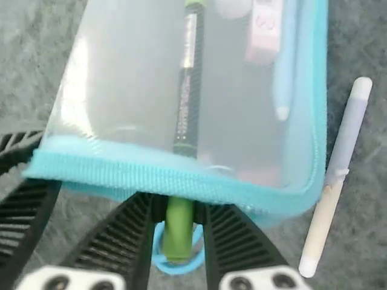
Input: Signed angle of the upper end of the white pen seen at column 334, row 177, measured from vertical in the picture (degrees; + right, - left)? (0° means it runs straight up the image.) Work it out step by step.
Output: Ends: upper column 364, row 77; lower column 304, row 276
Result: 17
